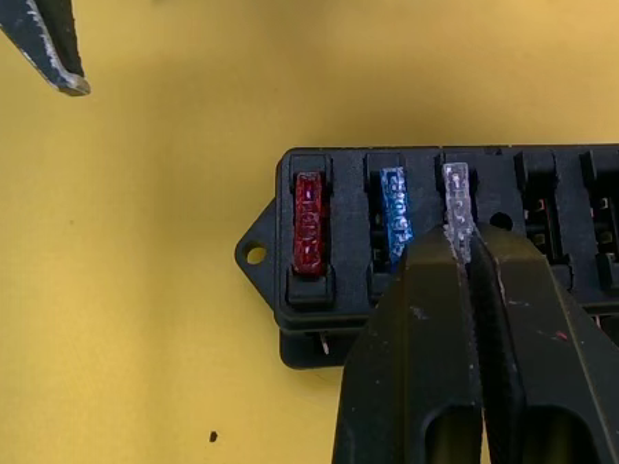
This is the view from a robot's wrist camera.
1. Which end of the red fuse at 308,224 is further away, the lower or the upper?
upper
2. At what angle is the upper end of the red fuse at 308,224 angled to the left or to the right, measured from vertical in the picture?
0 degrees
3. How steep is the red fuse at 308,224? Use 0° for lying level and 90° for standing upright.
4 degrees
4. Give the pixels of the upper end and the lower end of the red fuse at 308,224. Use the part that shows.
308,172 and 308,276
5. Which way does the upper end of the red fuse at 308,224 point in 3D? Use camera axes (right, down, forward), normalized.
(0.00, -0.95, 0.30)
